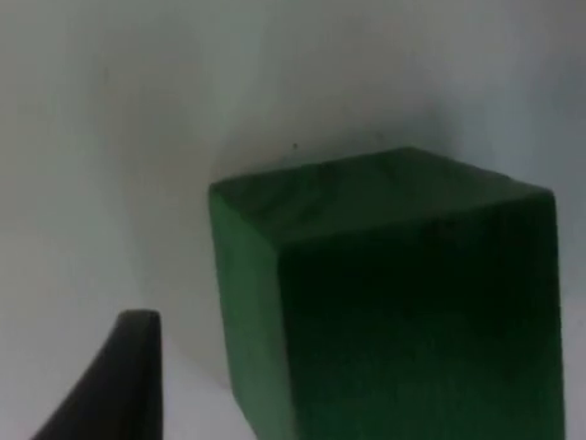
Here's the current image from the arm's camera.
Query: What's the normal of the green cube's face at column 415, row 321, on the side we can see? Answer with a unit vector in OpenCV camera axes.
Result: (0.30, 0.23, -0.92)
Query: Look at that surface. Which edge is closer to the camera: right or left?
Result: The left edge
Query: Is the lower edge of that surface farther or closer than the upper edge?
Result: Farther
